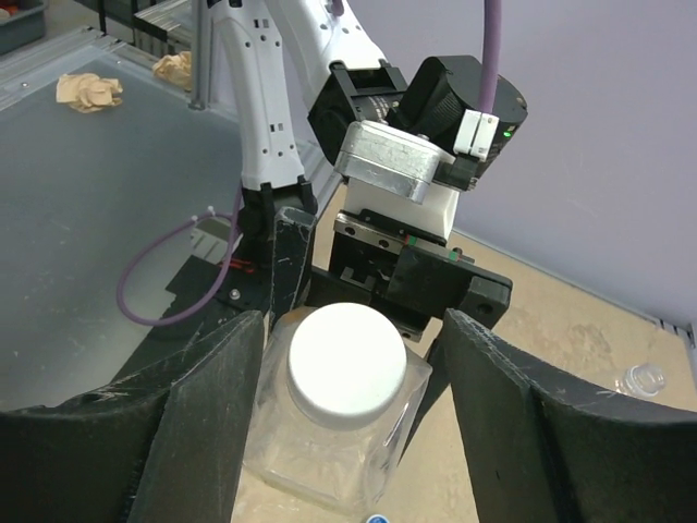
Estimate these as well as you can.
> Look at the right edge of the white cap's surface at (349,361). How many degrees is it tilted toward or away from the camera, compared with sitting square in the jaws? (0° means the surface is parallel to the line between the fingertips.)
Away by 3°
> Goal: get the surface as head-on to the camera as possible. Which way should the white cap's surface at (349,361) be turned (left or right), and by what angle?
Turn it left by 2°
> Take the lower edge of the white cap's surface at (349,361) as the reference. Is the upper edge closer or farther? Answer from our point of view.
Farther
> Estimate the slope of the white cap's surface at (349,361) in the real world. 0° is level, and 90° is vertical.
17°
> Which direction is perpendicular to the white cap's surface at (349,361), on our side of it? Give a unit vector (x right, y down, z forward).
x=0.04, y=-0.48, z=-0.88
